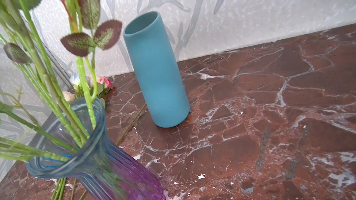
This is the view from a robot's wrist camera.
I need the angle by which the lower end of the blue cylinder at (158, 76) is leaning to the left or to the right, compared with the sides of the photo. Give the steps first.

Ends: lower (176, 125); upper (137, 17)
Result: 20 degrees to the right

